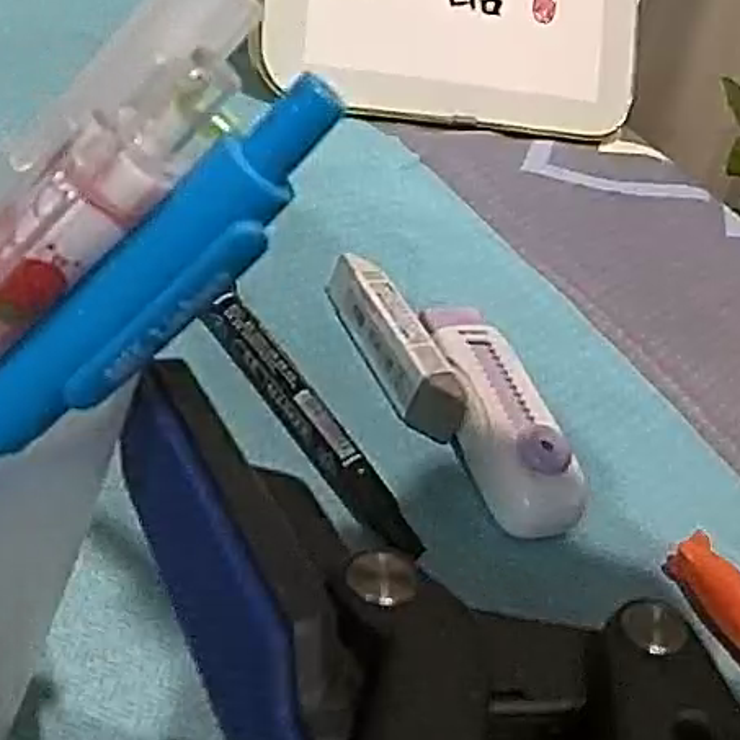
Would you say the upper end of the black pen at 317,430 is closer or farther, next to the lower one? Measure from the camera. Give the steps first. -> Ends: upper 215,301; lower 414,561
Axis, lower to upper (right, down, forward): [-0.58, -0.64, 0.51]
Result: Farther
